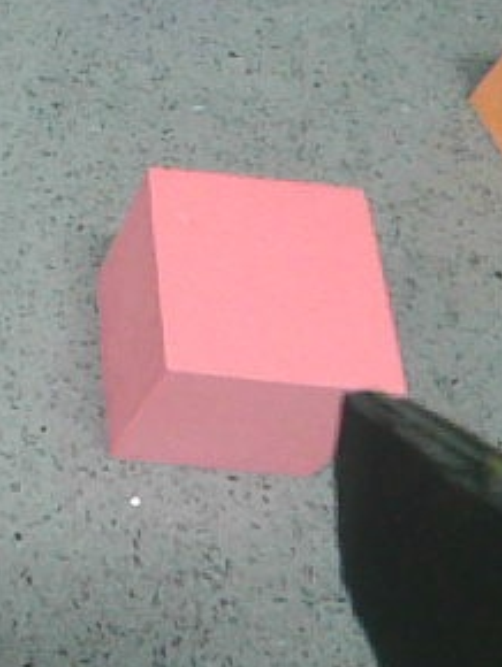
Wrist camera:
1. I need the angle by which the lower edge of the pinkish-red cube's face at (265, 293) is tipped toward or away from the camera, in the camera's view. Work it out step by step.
Normal (right, down, forward): (0.33, -0.45, -0.83)
Result: toward by 31 degrees
